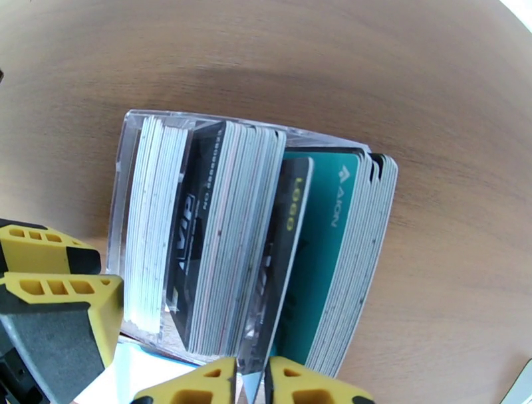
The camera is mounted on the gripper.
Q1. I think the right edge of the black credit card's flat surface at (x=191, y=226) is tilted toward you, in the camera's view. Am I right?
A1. yes

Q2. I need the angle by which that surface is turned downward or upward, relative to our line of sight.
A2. up by 7°

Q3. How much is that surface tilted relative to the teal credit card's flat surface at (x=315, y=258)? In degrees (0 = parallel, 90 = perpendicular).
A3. 9°

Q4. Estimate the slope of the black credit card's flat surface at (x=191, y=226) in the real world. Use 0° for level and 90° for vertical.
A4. 51°

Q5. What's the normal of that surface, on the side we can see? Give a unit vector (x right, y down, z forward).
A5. (-0.74, -0.11, -0.66)

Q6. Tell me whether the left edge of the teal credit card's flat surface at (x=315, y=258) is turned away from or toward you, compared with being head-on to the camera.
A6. away

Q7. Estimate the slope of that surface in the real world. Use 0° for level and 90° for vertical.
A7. 61°

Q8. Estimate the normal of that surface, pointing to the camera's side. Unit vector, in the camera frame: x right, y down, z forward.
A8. (-0.84, -0.14, -0.53)

